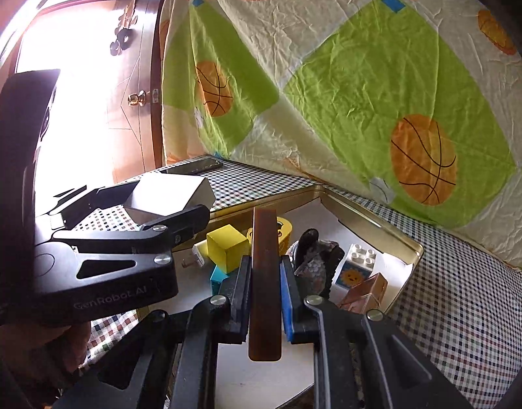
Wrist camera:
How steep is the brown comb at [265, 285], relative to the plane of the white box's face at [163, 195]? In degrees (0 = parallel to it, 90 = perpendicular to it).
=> 4 degrees
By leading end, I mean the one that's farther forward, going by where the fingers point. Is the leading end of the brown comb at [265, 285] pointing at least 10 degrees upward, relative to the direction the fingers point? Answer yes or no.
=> yes
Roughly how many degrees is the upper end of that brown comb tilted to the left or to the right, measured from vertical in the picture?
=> 1 degree left
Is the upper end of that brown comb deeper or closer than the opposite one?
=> deeper
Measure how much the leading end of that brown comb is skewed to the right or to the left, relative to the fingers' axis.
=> 1 degree left
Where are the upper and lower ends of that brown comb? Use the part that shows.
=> [264, 207] and [266, 361]
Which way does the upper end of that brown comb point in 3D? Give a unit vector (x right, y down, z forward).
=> (0.00, -0.73, 0.68)
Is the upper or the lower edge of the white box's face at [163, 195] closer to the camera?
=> lower
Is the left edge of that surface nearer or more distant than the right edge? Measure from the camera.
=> more distant
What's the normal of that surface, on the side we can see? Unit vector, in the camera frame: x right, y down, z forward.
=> (-0.19, -0.62, -0.76)
